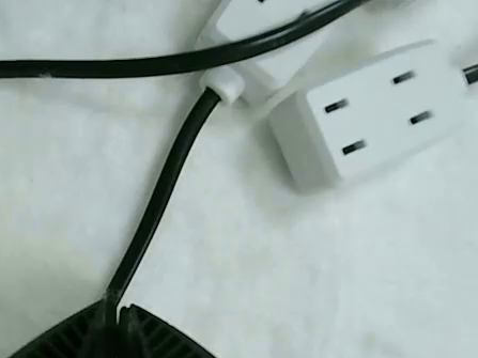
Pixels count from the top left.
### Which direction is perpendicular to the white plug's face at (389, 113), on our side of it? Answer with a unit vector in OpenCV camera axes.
[0.32, -0.20, -0.93]

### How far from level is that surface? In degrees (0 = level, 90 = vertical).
2°

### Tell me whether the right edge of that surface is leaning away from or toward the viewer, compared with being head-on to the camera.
away

